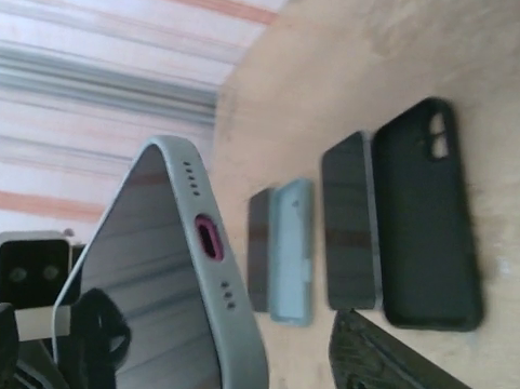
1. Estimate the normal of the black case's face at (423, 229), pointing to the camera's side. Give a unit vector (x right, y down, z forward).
x=-0.90, y=-0.15, z=-0.40
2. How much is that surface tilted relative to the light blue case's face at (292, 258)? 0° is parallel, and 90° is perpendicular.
1°
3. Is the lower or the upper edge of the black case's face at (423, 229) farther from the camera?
The upper edge
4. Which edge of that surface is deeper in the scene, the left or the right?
The left edge
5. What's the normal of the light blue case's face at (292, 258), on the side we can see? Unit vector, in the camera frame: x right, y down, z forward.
x=-0.91, y=-0.14, z=-0.39
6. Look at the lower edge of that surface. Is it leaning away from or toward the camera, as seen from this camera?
Toward the camera
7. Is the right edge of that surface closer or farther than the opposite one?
Closer
